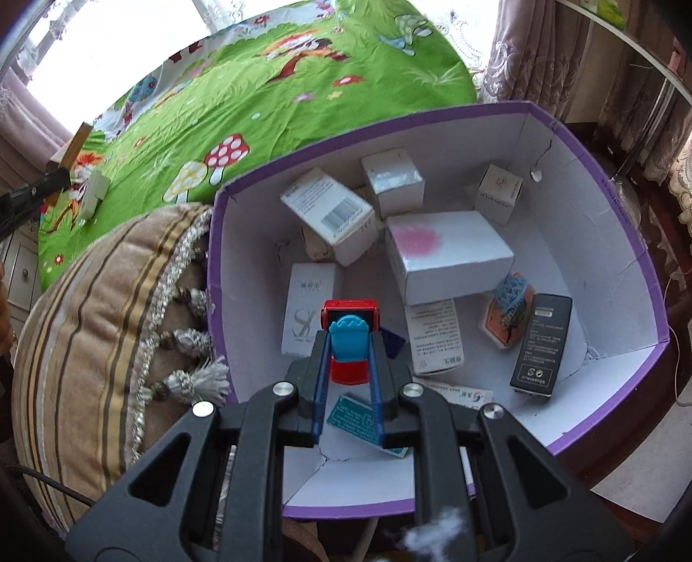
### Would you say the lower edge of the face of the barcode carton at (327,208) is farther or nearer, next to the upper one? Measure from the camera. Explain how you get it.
Normal (right, down, forward): (-0.21, -0.31, -0.93)
Result: nearer

